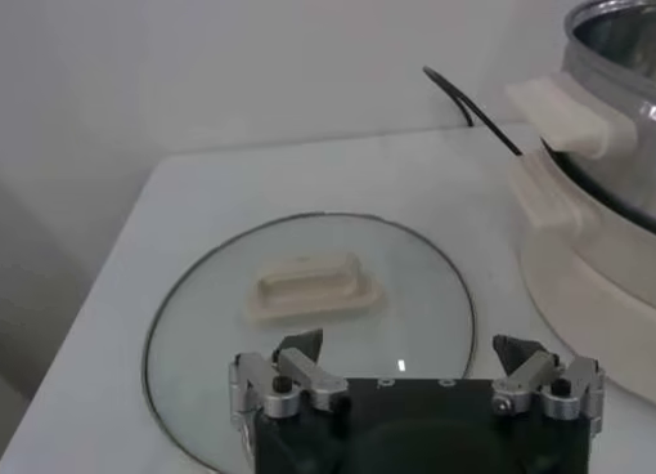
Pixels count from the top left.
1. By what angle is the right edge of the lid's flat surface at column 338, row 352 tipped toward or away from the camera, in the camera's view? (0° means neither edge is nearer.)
6 degrees toward the camera
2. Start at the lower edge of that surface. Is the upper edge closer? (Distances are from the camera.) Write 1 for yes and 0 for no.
0
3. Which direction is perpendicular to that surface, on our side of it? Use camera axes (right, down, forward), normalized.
x=-0.10, y=-0.73, z=-0.67
